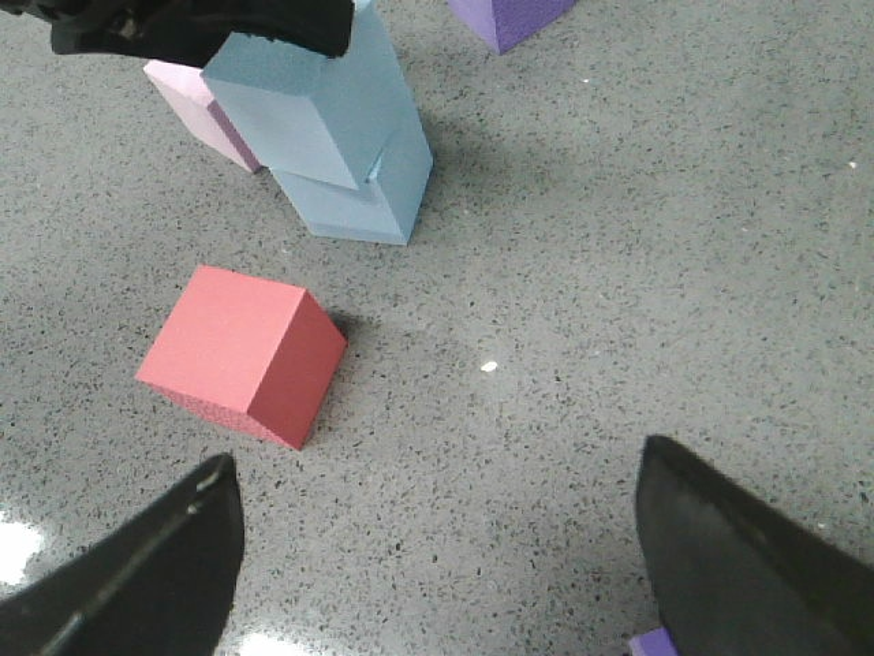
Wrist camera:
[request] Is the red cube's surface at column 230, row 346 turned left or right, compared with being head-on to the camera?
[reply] Left
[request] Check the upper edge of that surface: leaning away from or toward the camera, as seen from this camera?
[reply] Away
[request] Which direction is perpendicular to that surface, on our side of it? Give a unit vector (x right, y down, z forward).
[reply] (-0.20, -0.43, -0.88)
